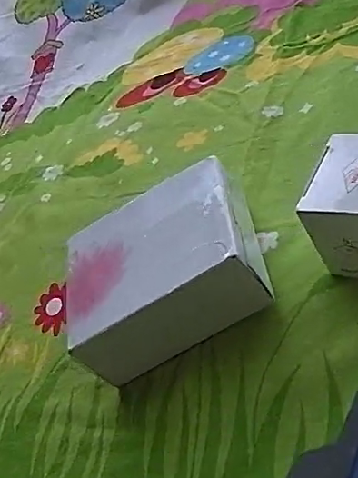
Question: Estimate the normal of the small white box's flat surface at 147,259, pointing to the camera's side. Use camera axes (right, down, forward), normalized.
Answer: x=-0.53, y=-0.57, z=-0.63

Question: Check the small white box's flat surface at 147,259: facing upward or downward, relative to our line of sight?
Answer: Up.

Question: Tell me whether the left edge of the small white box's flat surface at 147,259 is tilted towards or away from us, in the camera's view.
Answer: Away.

